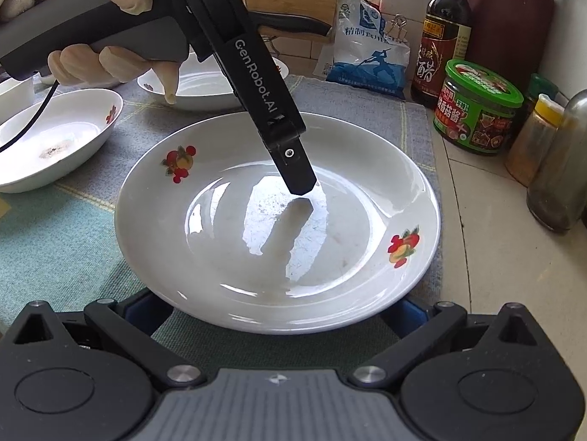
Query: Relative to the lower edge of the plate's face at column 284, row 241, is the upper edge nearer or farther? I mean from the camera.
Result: farther
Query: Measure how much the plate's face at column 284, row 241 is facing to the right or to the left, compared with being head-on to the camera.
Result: 1 degree right
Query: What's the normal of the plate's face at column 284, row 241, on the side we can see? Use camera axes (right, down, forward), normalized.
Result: [0.03, -0.70, -0.71]
